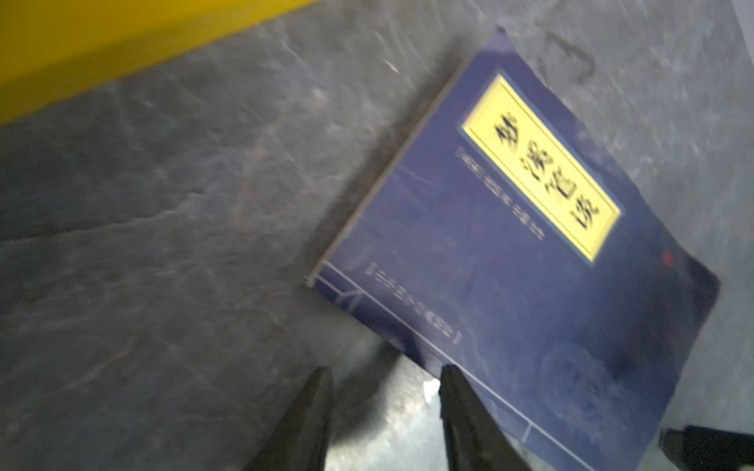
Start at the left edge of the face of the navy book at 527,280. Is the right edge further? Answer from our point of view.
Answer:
Yes
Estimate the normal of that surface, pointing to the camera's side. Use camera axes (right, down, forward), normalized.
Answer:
x=0.26, y=-0.04, z=-0.96
